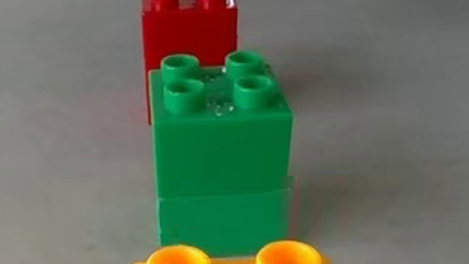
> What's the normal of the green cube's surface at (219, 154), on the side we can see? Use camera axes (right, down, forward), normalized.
x=0.10, y=0.41, z=-0.91
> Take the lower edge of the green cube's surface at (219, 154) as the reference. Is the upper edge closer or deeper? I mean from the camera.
closer
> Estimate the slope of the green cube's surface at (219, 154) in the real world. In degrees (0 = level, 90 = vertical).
88°
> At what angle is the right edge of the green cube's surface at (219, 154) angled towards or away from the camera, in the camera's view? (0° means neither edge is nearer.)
away by 5°
